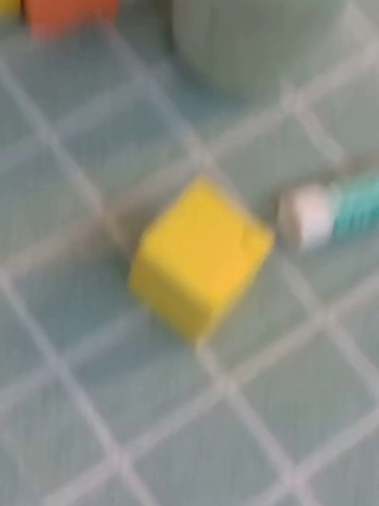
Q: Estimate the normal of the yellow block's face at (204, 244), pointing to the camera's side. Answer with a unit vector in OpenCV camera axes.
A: x=0.16, y=-0.39, z=-0.91
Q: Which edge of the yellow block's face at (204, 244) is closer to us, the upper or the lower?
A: The lower edge
